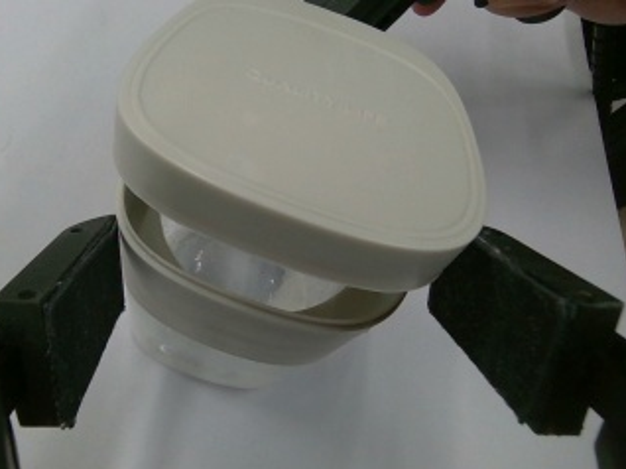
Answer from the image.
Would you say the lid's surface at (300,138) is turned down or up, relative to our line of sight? up
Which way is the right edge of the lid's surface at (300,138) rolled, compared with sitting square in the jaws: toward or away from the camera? away
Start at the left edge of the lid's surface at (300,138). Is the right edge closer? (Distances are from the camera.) nope
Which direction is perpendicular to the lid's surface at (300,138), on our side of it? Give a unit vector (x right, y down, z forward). x=0.35, y=-0.54, z=-0.77
